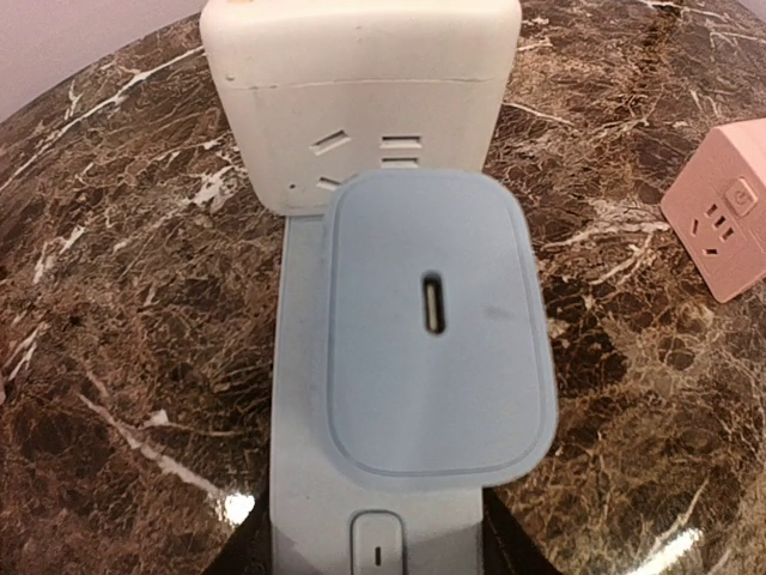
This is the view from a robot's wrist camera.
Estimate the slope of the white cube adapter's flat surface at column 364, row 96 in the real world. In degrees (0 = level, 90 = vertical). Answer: 89°
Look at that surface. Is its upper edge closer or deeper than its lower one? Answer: closer
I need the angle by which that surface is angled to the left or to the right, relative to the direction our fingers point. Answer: to the right by 1°
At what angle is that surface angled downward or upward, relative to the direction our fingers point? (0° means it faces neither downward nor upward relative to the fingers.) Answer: downward by 39°
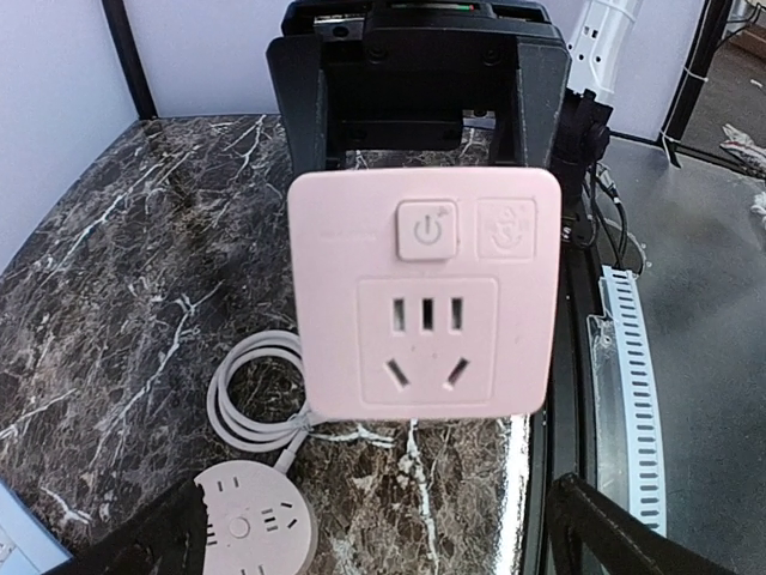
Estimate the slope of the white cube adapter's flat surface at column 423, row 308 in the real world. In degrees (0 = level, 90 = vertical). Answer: 51°
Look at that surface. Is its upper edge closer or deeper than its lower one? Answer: closer
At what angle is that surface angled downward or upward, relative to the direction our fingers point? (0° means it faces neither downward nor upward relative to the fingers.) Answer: upward by 11°
